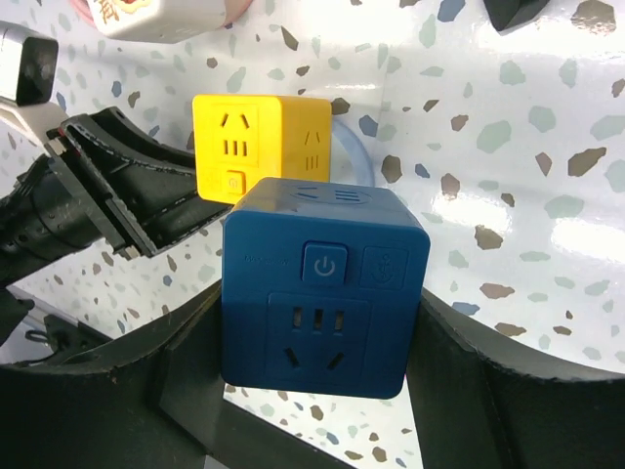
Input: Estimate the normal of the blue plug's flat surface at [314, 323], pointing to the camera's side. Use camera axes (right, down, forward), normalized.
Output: x=-0.02, y=0.26, z=-0.97
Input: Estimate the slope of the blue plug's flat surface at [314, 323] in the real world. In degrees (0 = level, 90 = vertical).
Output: 27 degrees
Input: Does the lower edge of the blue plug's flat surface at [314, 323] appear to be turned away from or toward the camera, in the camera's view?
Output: away
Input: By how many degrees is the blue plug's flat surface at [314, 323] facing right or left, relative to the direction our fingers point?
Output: 0 degrees
